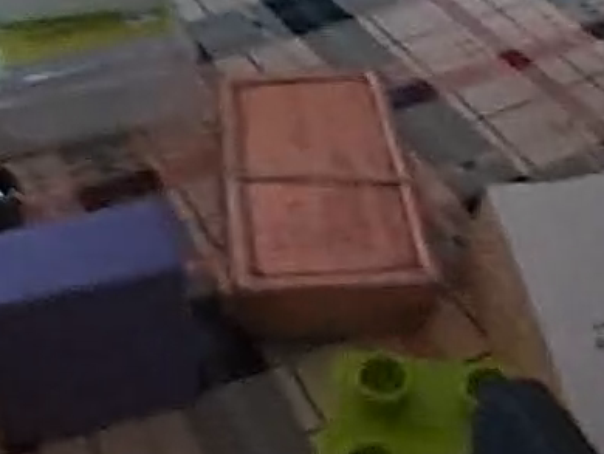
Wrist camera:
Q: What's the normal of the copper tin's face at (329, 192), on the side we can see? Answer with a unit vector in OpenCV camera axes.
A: (0.05, -0.71, -0.70)
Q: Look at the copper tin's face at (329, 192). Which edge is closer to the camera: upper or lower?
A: the lower edge
